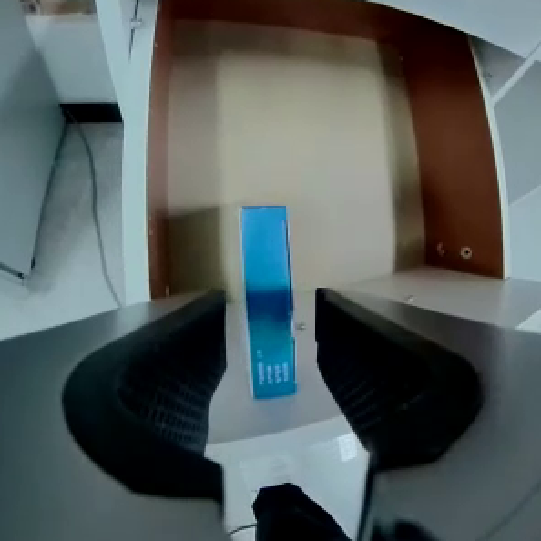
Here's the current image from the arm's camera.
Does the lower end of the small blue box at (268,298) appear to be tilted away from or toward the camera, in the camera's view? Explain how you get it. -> Ends: lower (276,399); upper (262,205)
Axis, upper to lower (right, down, forward): x=0.07, y=0.97, z=0.23
Result: Away from the camera
